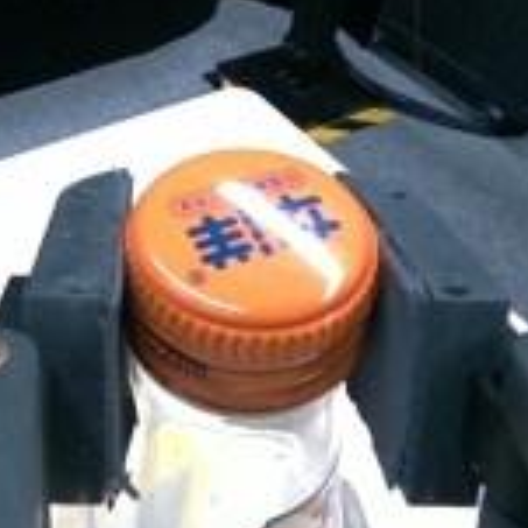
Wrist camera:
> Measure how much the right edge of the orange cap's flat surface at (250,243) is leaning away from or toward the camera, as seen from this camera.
7 deg away from the camera
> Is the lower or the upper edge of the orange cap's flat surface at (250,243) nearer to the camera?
The lower edge
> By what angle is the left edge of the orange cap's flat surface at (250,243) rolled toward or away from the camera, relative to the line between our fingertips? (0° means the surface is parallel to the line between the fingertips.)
0 deg
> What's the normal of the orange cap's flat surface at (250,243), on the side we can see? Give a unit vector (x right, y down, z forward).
[0.09, -0.71, -0.69]
